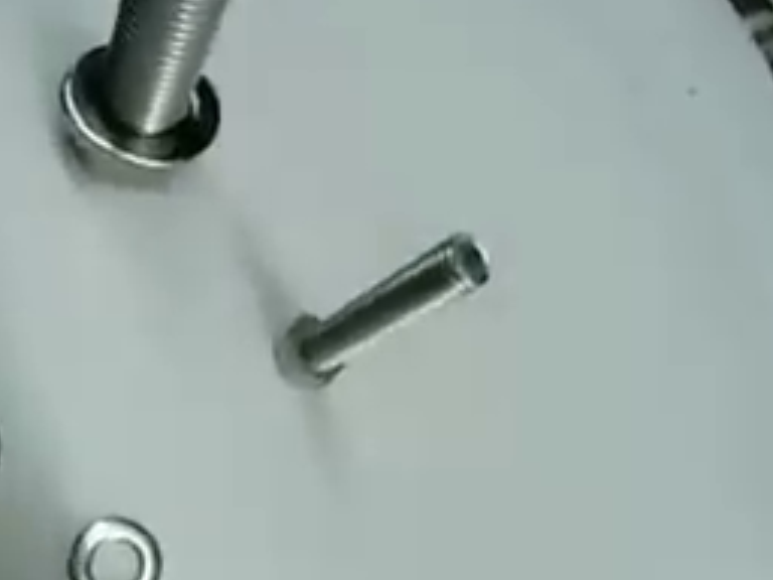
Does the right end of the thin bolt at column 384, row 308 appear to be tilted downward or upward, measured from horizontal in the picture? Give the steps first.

Ends: right column 481, row 249; left column 283, row 366
Result: upward

